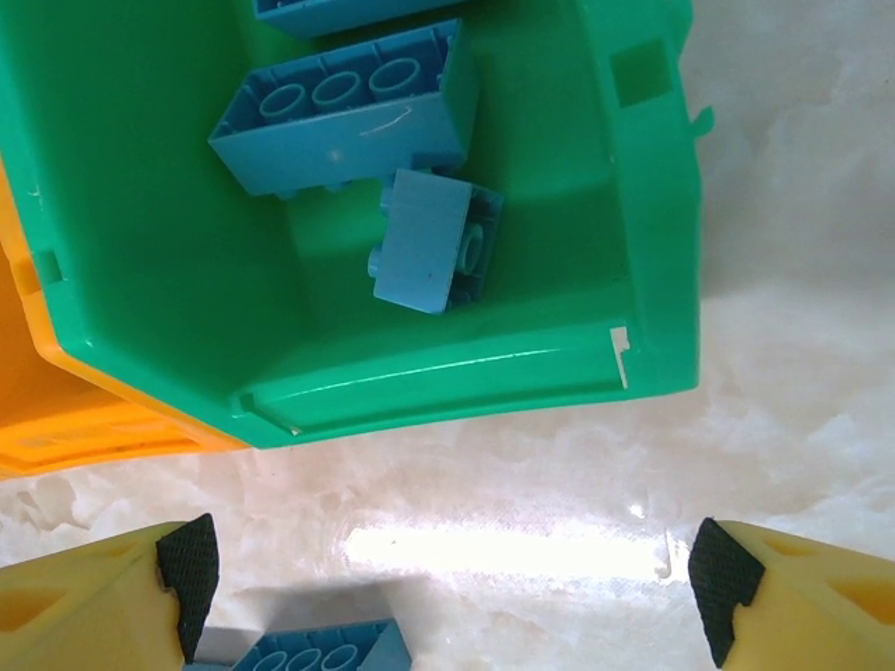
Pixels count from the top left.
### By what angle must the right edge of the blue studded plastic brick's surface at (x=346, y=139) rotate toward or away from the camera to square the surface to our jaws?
turn it away from the camera by 9 degrees

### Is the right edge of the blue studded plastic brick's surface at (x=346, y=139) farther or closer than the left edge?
closer

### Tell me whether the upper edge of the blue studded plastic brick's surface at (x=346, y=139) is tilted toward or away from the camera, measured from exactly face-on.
toward the camera

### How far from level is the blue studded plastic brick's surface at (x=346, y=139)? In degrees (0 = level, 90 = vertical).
46 degrees

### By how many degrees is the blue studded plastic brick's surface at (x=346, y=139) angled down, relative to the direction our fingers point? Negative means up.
32

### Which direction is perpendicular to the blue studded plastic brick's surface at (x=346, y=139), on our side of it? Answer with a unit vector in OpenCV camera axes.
[-0.15, 0.83, -0.53]

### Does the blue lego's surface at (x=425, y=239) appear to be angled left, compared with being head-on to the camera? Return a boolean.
true

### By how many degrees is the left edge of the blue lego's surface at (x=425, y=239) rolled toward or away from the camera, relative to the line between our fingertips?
away from the camera by 19 degrees

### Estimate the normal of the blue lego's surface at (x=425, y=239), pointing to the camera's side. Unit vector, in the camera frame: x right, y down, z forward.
[-0.32, 0.17, -0.93]

